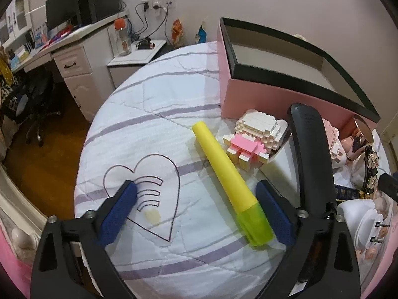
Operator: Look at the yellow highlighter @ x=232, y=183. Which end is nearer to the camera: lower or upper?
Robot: the lower end
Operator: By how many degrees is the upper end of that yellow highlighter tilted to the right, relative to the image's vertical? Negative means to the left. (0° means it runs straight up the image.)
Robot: -31
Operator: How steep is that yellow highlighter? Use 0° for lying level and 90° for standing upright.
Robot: 2°
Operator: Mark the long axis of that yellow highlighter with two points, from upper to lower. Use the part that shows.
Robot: x=195, y=123 and x=266, y=242
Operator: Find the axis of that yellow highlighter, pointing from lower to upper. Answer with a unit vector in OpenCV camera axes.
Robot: x=-0.45, y=-0.79, z=0.41
